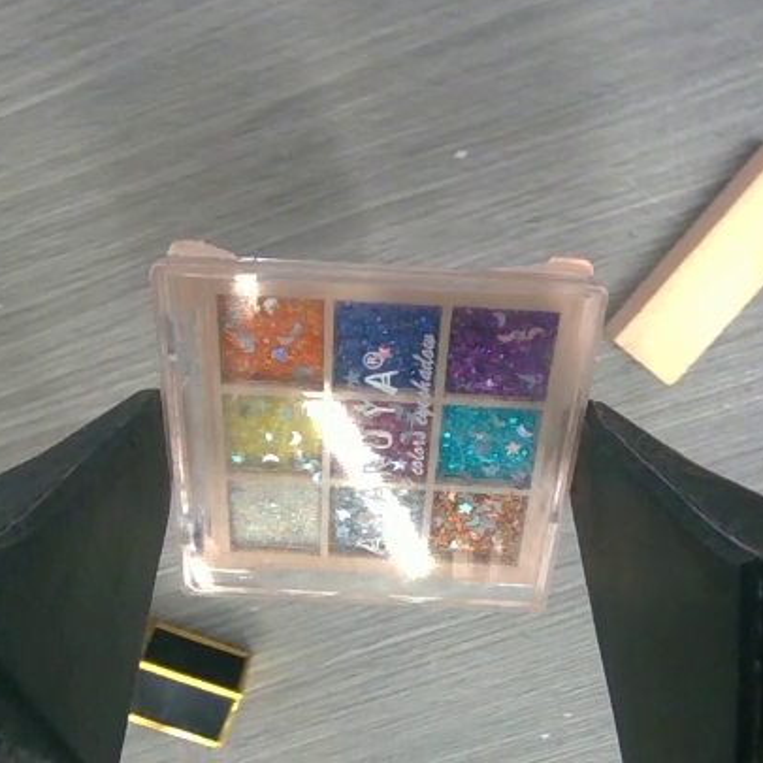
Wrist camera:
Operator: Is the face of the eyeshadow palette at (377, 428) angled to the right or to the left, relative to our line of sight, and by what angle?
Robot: left by 2°
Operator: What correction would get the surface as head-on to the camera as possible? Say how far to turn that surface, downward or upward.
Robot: turn it up by 34°
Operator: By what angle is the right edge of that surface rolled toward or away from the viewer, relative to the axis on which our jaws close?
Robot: toward by 1°
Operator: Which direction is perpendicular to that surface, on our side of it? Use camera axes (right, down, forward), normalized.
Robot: [-0.02, 0.51, -0.86]
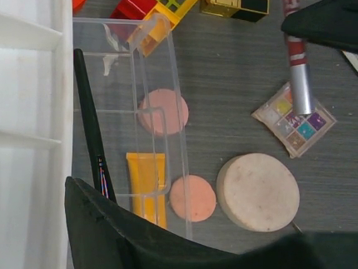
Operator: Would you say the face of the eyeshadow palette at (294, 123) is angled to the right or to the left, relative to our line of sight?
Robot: right
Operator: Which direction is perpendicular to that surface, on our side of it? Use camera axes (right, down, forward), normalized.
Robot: [0.46, -0.21, -0.86]
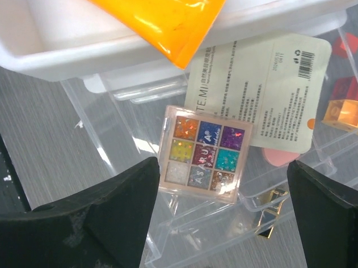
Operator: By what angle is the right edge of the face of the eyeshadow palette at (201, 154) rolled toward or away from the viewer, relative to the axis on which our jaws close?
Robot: away by 3°
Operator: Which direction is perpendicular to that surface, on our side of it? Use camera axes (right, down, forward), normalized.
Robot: [-0.13, 0.15, -0.98]
